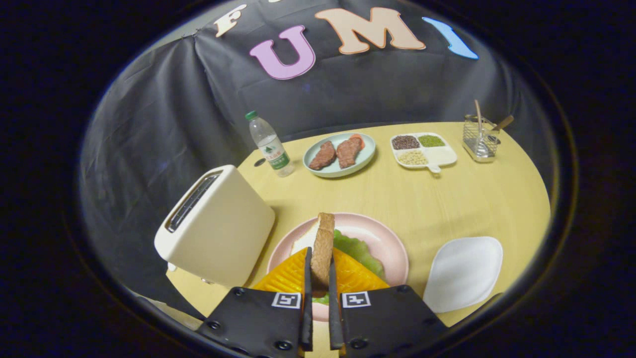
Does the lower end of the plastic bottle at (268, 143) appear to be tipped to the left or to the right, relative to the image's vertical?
right
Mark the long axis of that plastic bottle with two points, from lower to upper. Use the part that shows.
(287, 174) and (250, 111)
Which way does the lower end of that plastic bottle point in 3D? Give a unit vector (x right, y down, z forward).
[0.37, 0.81, 0.46]
